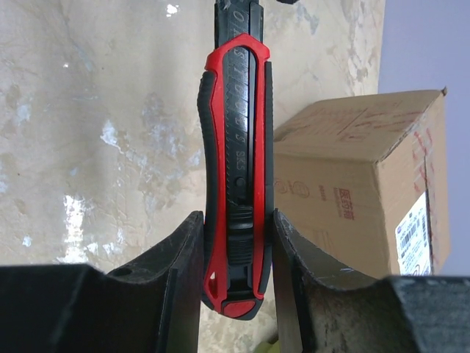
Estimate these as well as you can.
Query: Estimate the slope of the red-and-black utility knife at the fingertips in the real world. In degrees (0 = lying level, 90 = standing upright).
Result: 4 degrees.
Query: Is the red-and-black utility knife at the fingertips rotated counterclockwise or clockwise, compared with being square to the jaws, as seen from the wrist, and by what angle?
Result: 1 degree counterclockwise.
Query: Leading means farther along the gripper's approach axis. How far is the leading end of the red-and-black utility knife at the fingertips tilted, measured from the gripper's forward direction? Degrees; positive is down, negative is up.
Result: -54
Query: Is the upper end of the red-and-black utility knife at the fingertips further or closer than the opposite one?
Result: Closer.
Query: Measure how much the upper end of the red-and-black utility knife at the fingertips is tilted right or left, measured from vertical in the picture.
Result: 1 degree left.
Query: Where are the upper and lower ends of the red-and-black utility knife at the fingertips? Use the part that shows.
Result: column 235, row 0 and column 240, row 319
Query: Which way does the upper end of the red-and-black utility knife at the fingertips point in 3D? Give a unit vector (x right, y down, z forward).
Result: x=-0.02, y=-0.97, z=-0.24
